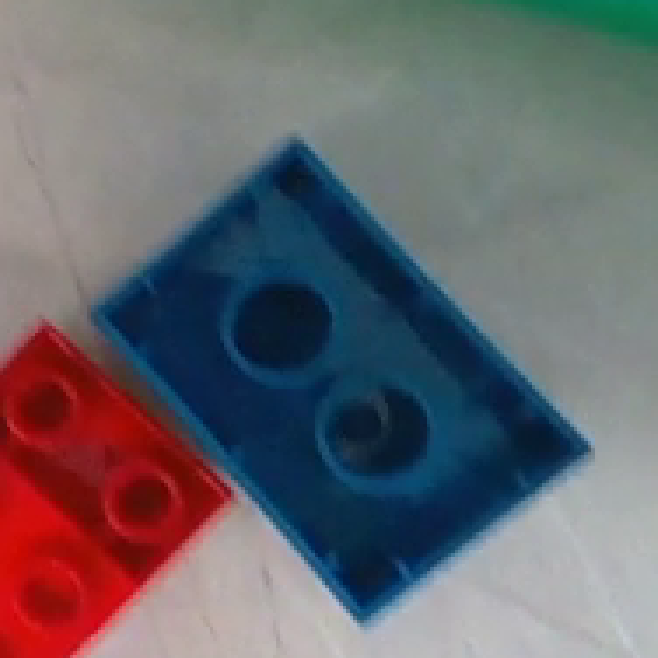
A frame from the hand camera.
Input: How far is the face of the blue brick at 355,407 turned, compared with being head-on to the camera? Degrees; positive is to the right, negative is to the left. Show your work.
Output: Normal (right, down, forward): (0.04, -0.01, -1.00)
Result: 3
